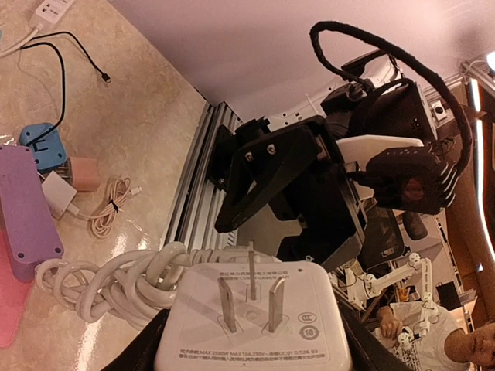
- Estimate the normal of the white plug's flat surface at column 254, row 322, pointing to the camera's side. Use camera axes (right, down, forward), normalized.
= [-0.05, -0.90, -0.43]
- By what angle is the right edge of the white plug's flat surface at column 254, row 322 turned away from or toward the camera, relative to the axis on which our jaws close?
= 1 degree toward the camera.
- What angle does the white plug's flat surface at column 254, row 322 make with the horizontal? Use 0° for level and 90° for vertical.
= 60 degrees.
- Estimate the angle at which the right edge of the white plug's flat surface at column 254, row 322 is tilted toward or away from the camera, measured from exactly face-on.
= 2 degrees toward the camera.
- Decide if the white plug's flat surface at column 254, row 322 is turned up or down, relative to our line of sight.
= Up.
